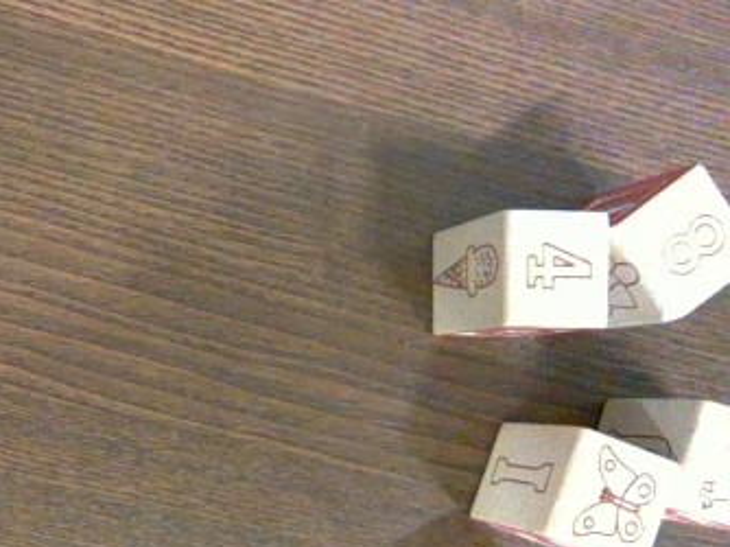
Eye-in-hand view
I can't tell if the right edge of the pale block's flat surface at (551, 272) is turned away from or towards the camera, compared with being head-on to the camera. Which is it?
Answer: Away.
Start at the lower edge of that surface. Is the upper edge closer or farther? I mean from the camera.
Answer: Farther.
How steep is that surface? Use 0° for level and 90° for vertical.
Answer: 2 degrees.
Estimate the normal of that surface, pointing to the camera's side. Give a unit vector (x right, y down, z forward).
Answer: [0.47, -0.14, -0.87]
